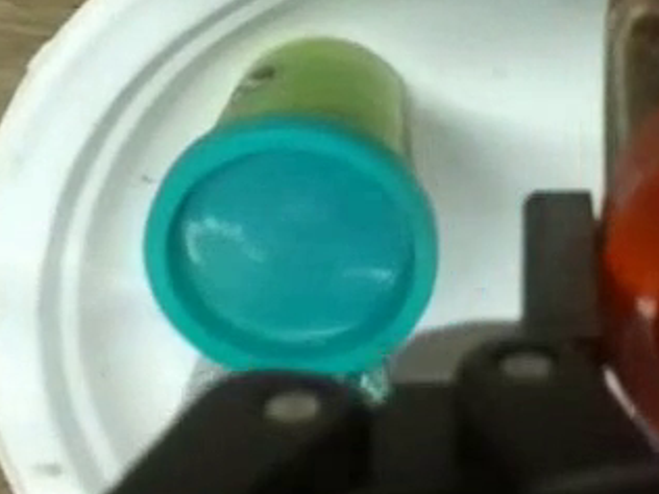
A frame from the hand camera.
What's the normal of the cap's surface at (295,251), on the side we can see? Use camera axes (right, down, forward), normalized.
[-0.15, 0.52, -0.84]
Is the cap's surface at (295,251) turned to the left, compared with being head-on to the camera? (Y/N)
Y
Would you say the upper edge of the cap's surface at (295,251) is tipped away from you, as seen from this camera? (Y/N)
N
